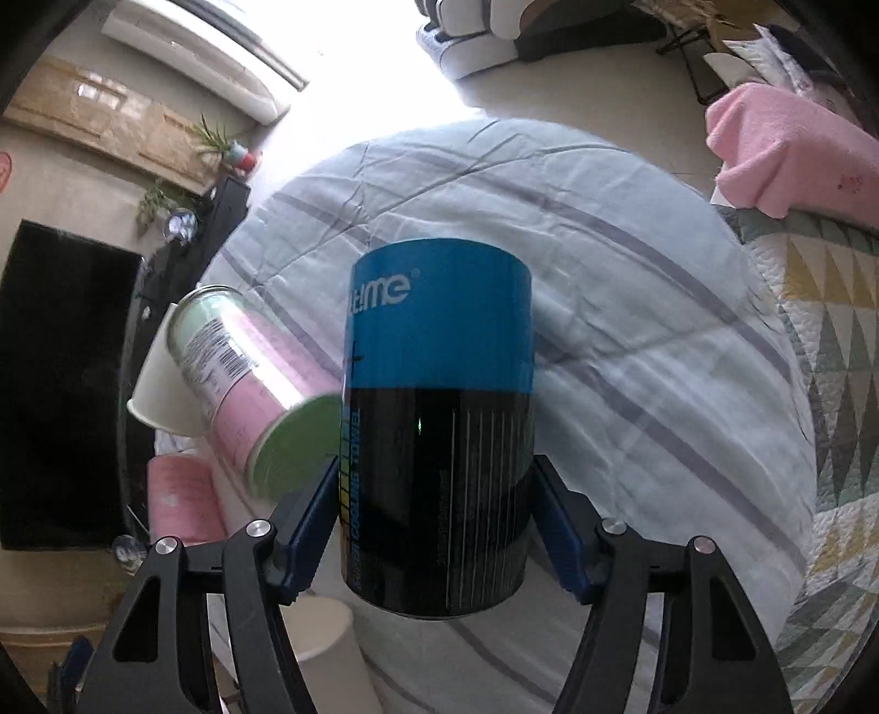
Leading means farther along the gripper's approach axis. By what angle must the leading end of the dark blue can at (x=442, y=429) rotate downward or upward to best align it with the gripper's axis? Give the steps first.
Ends: upper (x=441, y=238); lower (x=440, y=617)
Axis, lower to upper (right, down, forward): (0.00, -0.99, 0.16)
Fingers: (-0.02, -0.20, 0.98)
Result: Turn it down by 69 deg
